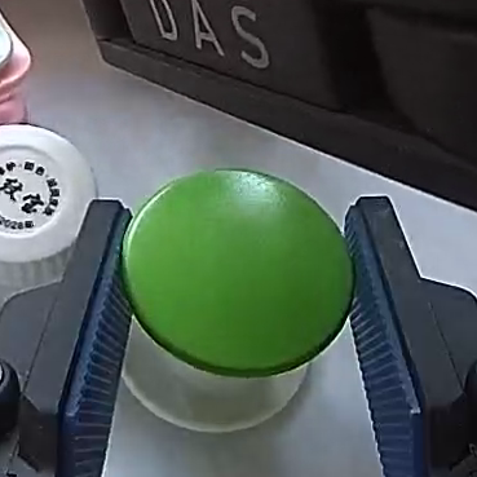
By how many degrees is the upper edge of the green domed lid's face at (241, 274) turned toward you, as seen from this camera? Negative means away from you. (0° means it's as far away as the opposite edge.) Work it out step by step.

Normal (right, down, forward): (0.07, -0.42, -0.91)
Result: -22

